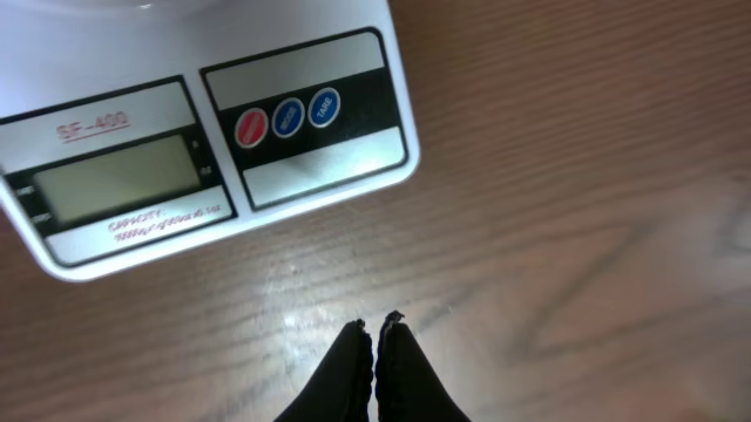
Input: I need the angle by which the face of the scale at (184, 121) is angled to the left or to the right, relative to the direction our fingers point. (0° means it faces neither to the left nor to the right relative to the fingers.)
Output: right by 13°
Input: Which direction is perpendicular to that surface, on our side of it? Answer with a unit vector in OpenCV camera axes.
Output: [0.22, 0.28, -0.94]
